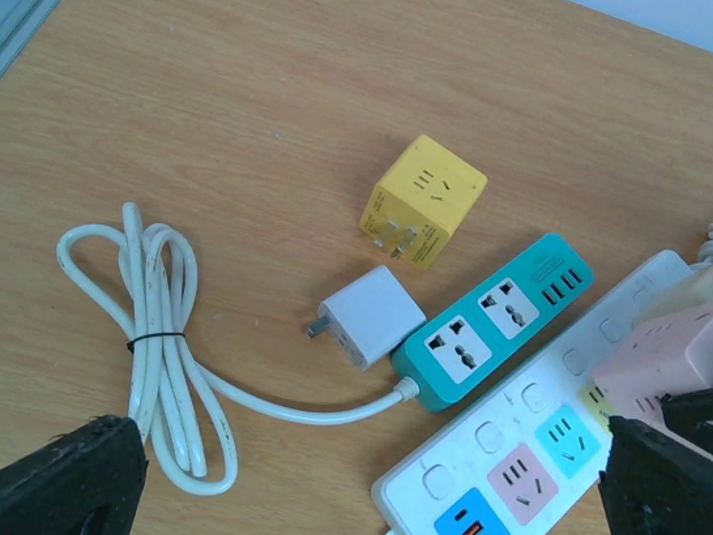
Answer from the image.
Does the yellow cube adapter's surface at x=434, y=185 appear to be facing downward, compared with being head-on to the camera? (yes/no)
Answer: No
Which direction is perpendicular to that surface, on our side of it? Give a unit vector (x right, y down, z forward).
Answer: x=0.20, y=-0.43, z=-0.88
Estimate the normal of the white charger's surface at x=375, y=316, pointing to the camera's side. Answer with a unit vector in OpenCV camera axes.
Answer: x=0.19, y=-0.43, z=-0.88
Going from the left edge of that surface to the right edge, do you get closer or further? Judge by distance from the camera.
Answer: Further
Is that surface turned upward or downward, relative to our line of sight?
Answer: Upward
